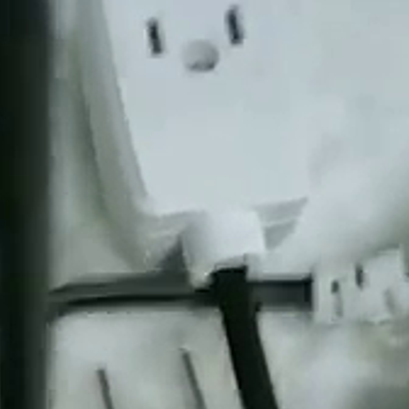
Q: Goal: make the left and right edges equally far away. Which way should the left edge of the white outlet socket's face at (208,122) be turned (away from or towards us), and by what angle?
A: Turn it away from us by 17 deg
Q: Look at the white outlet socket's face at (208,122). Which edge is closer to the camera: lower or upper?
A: The lower edge
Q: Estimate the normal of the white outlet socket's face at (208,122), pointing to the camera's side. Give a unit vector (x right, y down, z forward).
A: (0.24, -0.49, -0.84)
